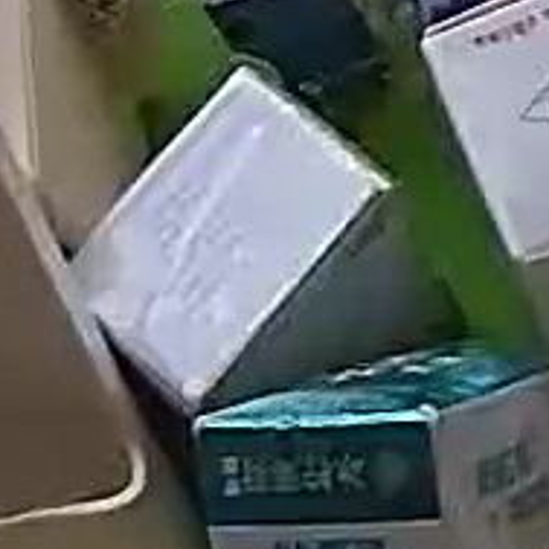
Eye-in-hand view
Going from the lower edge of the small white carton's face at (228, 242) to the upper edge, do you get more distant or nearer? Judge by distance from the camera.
more distant
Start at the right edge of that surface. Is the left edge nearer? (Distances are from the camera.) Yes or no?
no
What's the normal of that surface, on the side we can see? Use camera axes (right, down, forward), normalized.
[-0.32, -0.46, -0.83]
